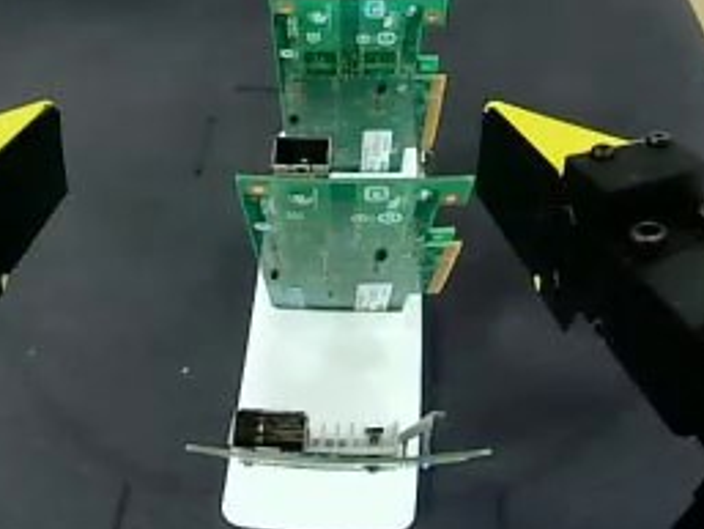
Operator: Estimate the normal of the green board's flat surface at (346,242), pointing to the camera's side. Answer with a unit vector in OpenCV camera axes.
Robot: [-0.02, 0.93, -0.38]
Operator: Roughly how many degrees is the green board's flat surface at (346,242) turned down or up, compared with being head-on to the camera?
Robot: 66 degrees down
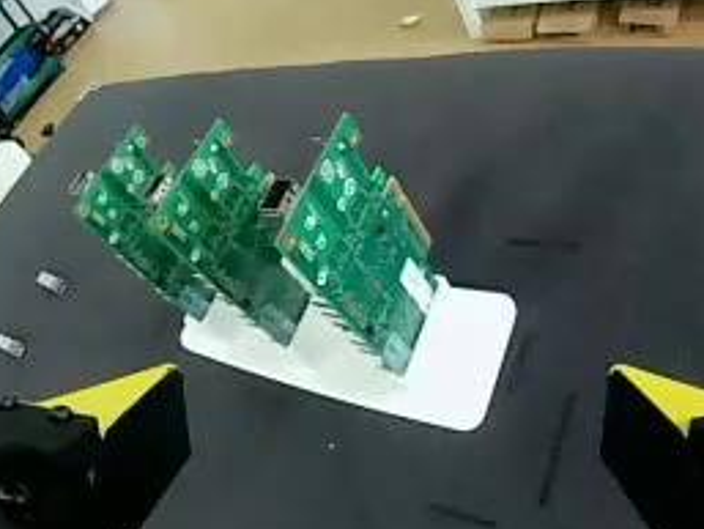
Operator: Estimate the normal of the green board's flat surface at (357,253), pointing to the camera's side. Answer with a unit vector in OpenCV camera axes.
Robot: [0.81, 0.12, -0.57]
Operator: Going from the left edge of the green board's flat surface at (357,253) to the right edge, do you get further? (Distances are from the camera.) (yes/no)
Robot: yes
